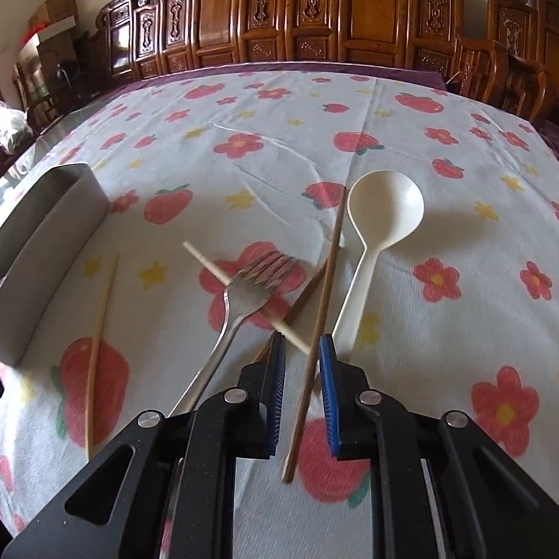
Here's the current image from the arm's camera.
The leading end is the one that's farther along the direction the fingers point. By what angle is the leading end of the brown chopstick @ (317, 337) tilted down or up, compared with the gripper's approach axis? up by 42 degrees
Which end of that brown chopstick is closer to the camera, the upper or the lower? lower
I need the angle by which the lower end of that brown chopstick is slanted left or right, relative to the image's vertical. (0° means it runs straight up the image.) left by 11 degrees
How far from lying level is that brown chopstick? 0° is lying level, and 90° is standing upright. 0 degrees
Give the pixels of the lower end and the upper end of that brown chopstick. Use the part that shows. (285, 483) and (344, 188)
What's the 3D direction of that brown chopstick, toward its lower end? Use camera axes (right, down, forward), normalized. [-0.25, 0.83, -0.51]
